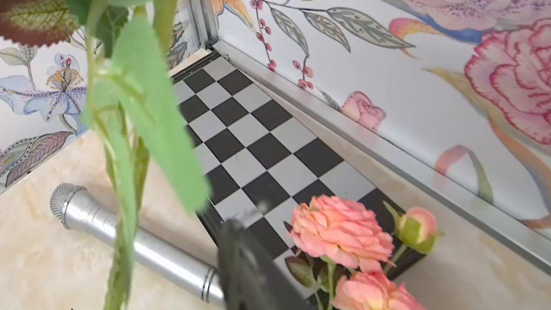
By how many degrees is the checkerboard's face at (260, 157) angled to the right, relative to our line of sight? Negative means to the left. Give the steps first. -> Normal (right, down, forward): [-0.05, -0.59, -0.81]
Result: -5
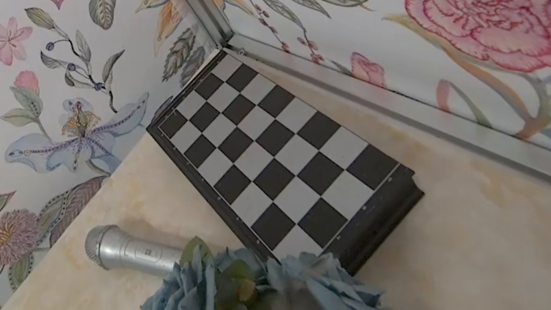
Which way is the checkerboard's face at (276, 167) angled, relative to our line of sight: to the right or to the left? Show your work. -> Normal (right, down, forward): [-0.40, -0.52, -0.76]
Result: left
